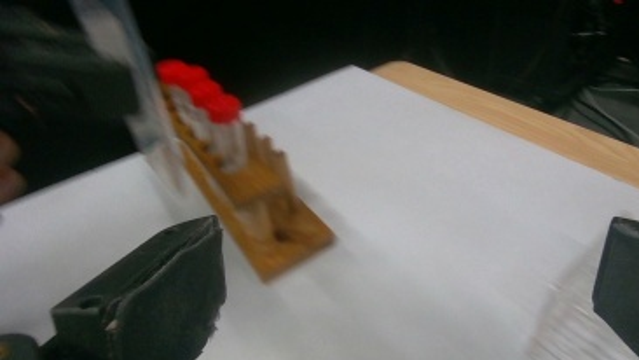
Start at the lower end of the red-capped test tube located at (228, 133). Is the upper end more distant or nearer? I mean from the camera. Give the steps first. Ends: upper (219, 95); lower (236, 170)
Axis, lower to upper (right, down, forward): x=-0.03, y=-0.80, z=-0.60
Result: nearer
